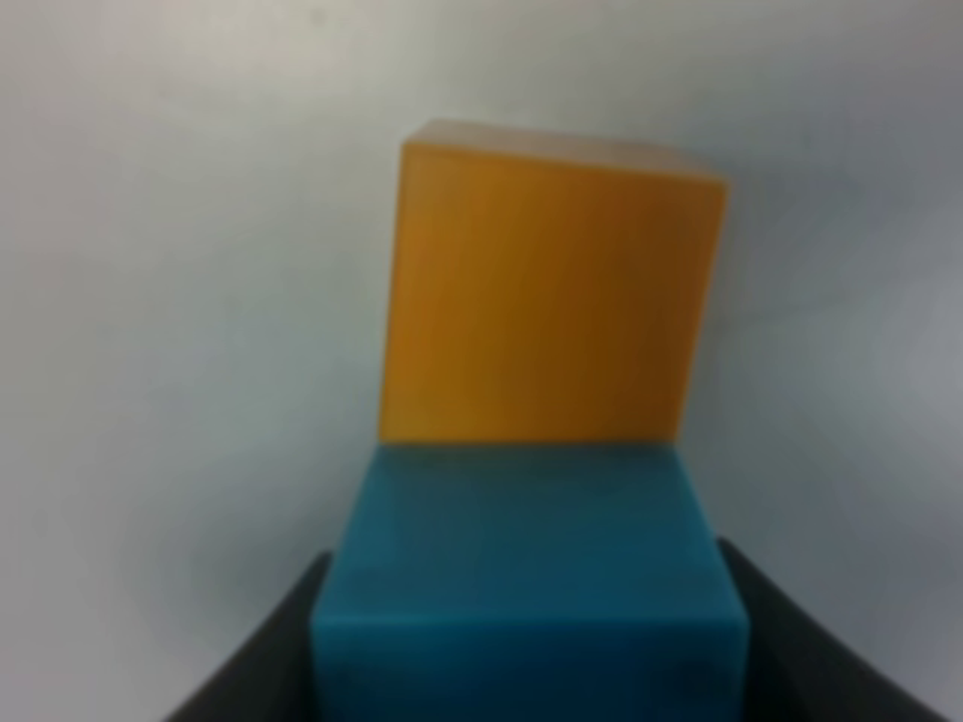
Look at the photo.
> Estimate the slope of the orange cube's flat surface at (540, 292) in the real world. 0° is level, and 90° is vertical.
2°
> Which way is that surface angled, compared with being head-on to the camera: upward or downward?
down
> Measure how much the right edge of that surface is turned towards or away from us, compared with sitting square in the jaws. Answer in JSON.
{"direction": "away", "degrees": 1}
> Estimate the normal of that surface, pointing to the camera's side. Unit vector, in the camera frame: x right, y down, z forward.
[0.05, 0.36, -0.93]
